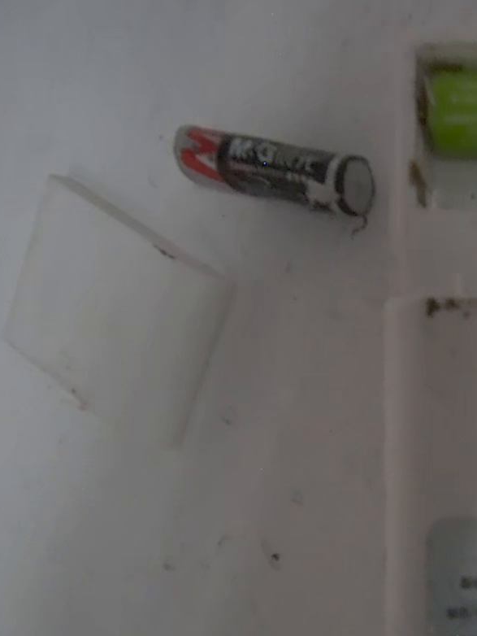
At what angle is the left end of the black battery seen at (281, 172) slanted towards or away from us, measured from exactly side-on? 46° away
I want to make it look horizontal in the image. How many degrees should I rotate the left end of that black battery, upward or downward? Turn it 13° down
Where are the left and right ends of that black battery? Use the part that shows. (174, 148) and (374, 194)
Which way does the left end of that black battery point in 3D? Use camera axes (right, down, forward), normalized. (-0.66, -0.18, 0.73)
